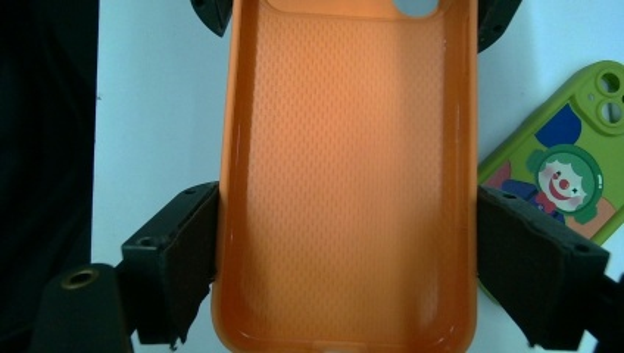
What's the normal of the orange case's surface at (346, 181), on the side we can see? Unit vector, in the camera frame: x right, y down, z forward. (0.02, -0.14, -0.99)
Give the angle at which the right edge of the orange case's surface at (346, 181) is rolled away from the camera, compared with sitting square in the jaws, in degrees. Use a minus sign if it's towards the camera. 1
